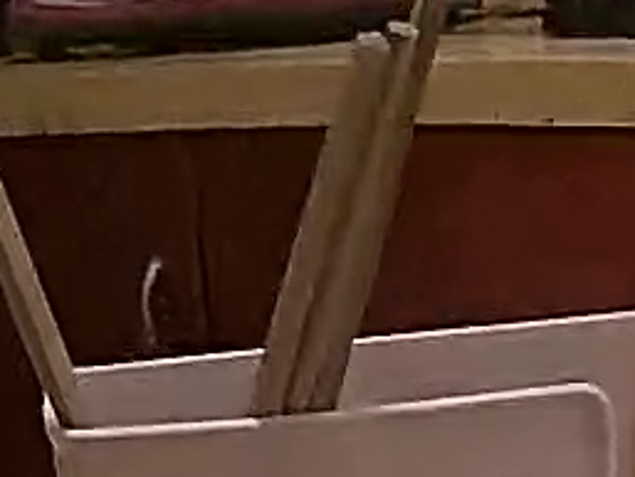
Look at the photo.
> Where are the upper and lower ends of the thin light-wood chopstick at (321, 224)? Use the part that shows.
(377, 32) and (264, 415)
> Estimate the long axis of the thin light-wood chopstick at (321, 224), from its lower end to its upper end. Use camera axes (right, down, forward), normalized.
(0.25, -0.85, -0.47)
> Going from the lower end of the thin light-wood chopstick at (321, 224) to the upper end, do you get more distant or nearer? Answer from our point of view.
Nearer.
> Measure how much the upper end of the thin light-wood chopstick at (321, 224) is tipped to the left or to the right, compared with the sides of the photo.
16 degrees right.
